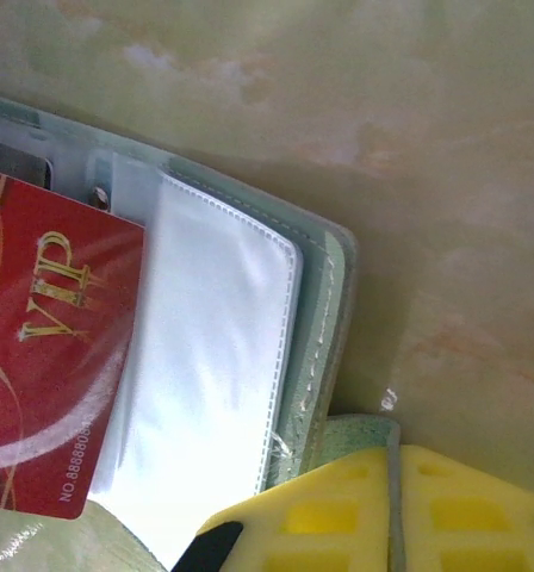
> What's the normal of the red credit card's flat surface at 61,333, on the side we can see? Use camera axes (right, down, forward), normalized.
(-0.01, 0.29, -0.96)
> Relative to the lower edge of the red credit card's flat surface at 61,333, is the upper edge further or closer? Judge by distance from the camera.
Closer.
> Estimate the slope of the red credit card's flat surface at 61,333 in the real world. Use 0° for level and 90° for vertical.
37°.
